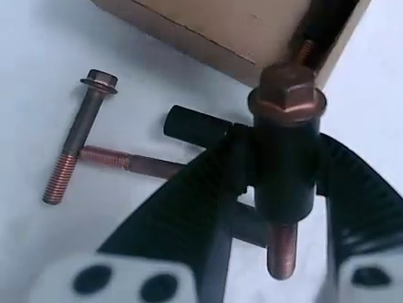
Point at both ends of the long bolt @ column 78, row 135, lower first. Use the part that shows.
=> column 50, row 203 and column 104, row 72
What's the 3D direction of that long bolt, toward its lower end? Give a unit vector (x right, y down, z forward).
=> [-0.31, 0.95, 0.00]
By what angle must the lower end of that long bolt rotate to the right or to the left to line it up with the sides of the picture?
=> Turn it 23° to the right
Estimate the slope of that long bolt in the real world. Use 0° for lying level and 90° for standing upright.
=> 5°
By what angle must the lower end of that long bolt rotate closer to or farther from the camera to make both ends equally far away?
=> Turn it 2° closer to the camera
